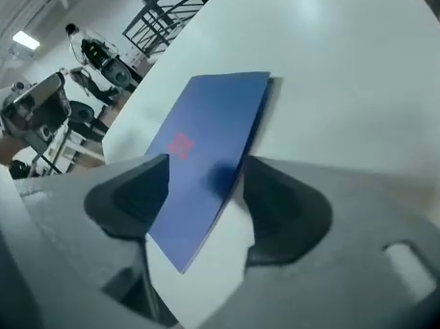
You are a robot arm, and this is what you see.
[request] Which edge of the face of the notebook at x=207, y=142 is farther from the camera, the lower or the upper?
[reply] Upper
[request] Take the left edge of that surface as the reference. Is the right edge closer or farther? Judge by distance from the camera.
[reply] Closer
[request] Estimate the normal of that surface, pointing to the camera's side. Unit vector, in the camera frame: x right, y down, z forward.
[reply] x=-0.51, y=-0.18, z=-0.84
